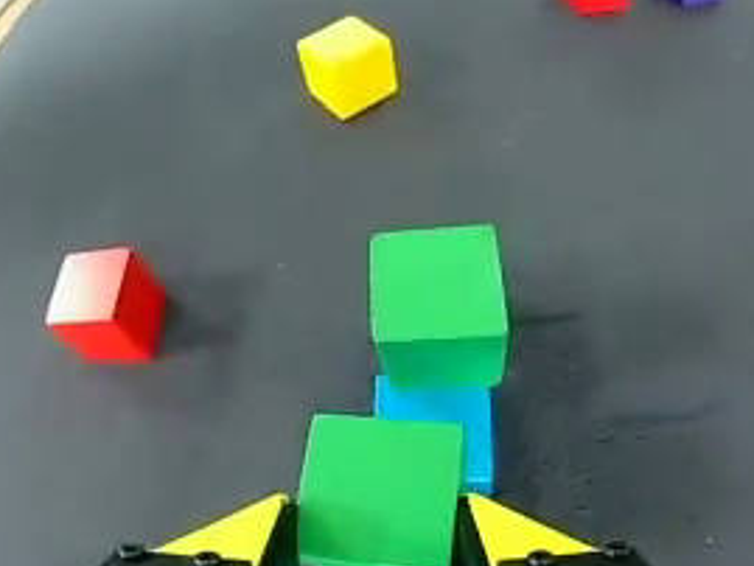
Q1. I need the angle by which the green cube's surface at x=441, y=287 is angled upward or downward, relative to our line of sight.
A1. up by 30°

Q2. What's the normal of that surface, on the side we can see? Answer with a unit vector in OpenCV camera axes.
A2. [-0.15, -0.50, -0.85]

